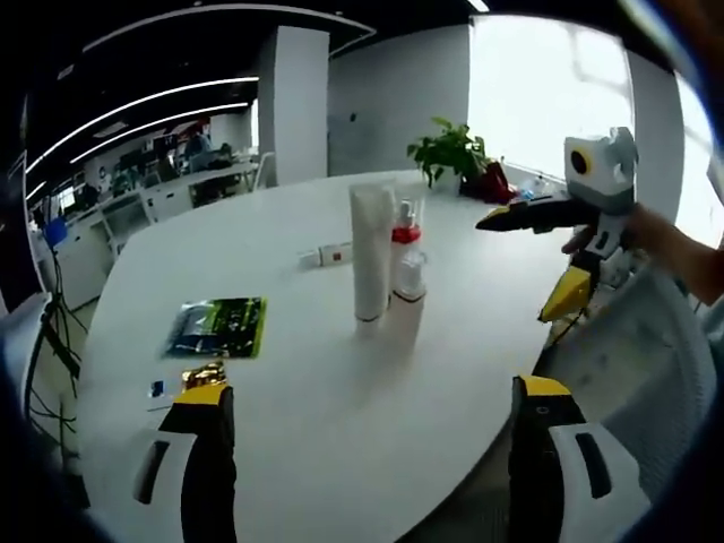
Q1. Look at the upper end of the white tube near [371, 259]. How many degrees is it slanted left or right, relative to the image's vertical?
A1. 2 degrees right

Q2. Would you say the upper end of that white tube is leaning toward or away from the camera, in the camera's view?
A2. toward the camera

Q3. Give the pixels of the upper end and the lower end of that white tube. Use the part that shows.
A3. [373, 183] and [369, 334]

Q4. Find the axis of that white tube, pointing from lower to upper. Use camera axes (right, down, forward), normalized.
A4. (0.01, -0.87, -0.50)

